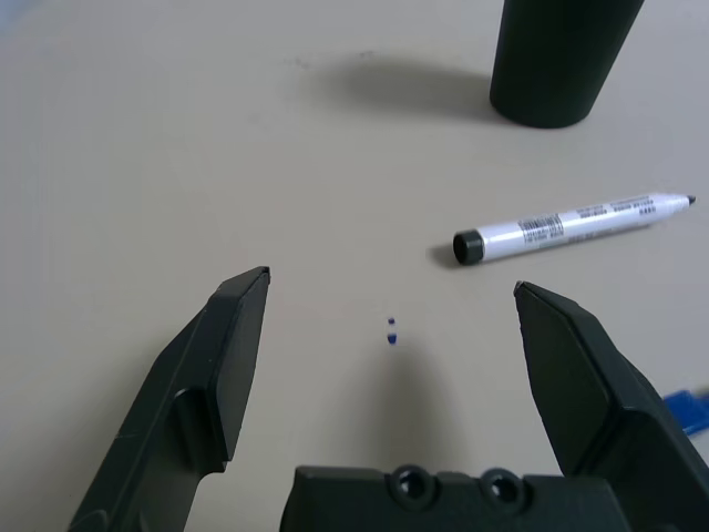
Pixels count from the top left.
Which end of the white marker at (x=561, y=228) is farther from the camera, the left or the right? the right end
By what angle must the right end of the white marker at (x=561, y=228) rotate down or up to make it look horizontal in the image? turn it 12° down
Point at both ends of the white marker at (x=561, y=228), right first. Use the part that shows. (x=695, y=200) and (x=454, y=251)
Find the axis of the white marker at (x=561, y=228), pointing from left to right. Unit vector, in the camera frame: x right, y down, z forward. (0.97, -0.20, 0.10)
